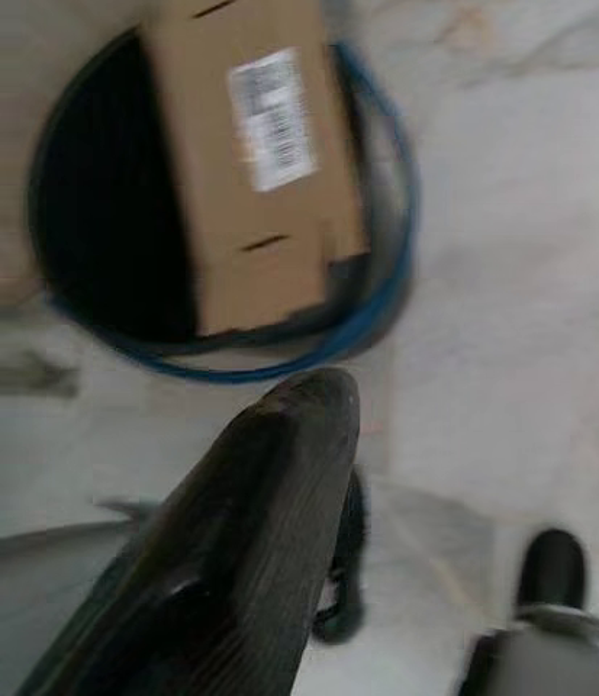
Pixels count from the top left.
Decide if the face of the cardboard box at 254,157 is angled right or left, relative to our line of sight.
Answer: left
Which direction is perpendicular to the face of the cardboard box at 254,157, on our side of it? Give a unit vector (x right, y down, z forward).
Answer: [-0.44, -0.03, -0.90]
